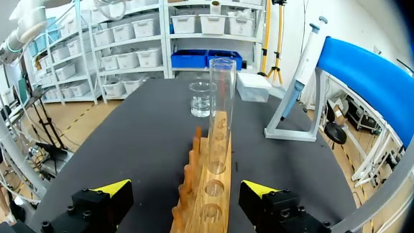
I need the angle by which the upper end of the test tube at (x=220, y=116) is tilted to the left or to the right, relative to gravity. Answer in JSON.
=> {"direction": "left", "degrees": 1}
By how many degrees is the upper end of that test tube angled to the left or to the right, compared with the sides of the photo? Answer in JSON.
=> {"direction": "right", "degrees": 4}
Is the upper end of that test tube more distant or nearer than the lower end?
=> nearer
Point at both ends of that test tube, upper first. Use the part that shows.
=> (x=222, y=58) and (x=215, y=173)
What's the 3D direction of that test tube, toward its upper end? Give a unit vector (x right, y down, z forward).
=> x=0.01, y=-0.87, z=-0.50
